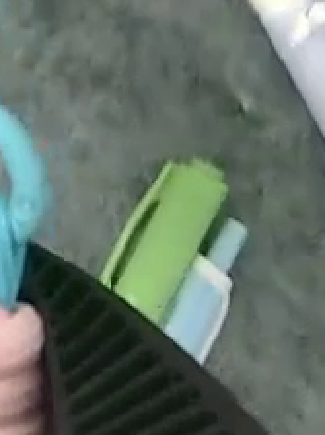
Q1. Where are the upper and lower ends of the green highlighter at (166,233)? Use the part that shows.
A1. (204,161) and (127,306)

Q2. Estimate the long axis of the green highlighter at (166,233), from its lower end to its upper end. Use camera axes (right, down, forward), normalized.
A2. (0.47, -0.88, -0.05)

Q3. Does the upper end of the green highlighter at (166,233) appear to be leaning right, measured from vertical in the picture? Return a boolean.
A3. true

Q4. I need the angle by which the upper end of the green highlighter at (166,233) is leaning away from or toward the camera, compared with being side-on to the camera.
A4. 4 degrees toward

